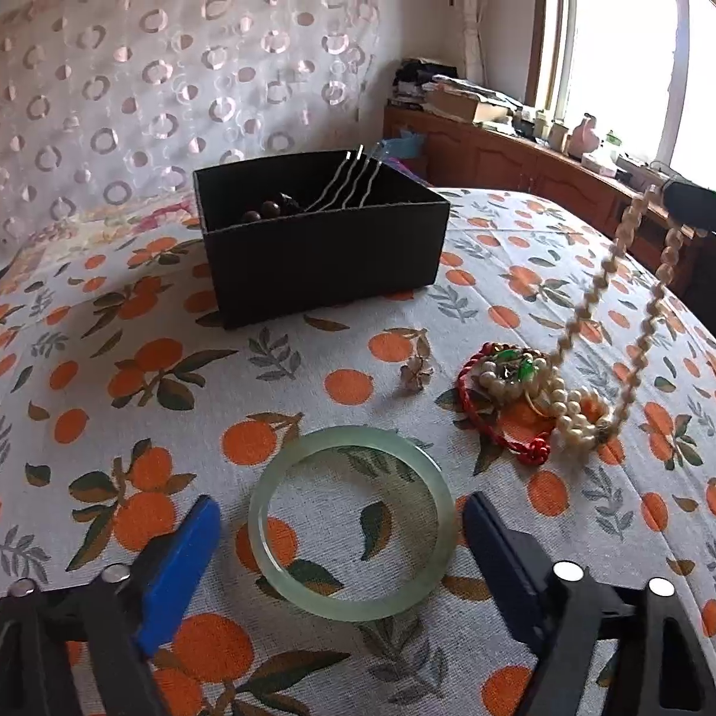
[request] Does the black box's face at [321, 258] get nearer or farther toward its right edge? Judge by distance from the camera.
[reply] Farther.
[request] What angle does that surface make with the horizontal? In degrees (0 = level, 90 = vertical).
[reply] 89 deg.
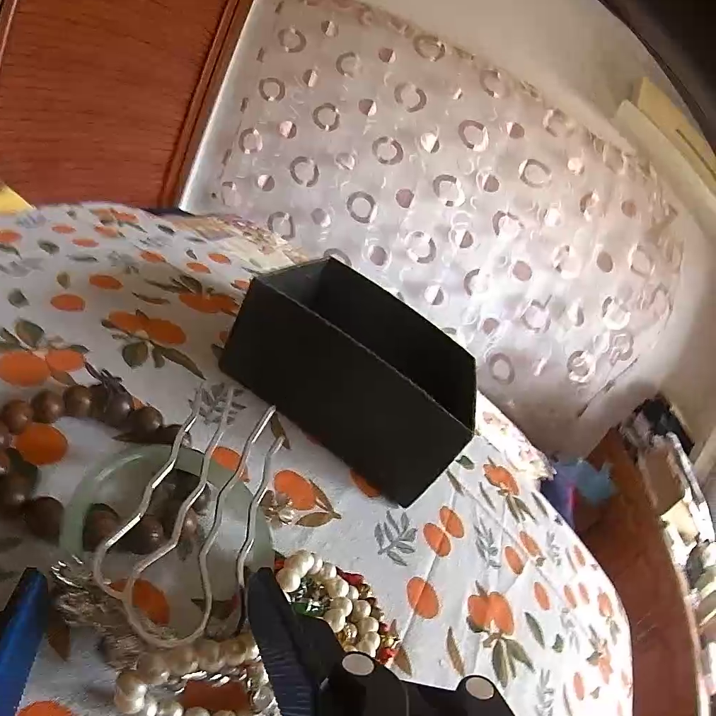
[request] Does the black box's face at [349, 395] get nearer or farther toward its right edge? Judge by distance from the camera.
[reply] Nearer.
